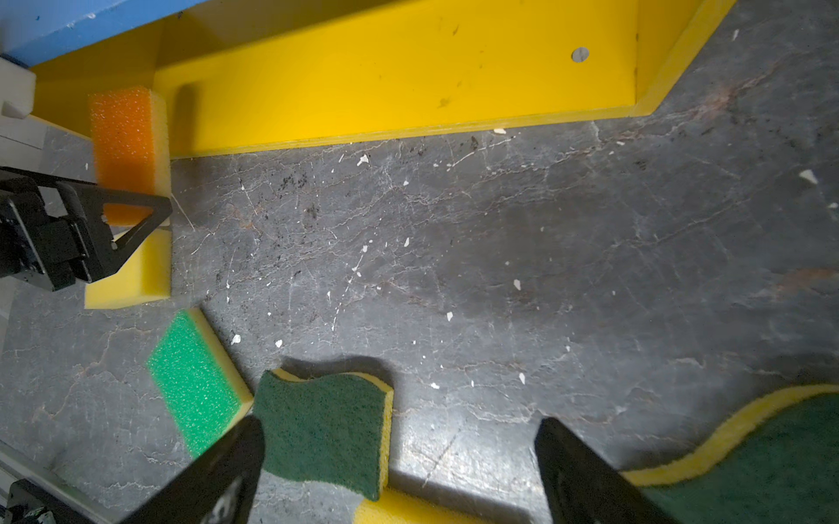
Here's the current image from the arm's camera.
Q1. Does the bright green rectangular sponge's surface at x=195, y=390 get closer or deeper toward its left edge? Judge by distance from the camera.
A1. Deeper

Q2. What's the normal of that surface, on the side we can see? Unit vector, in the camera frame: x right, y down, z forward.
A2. (-0.30, -0.12, -0.95)

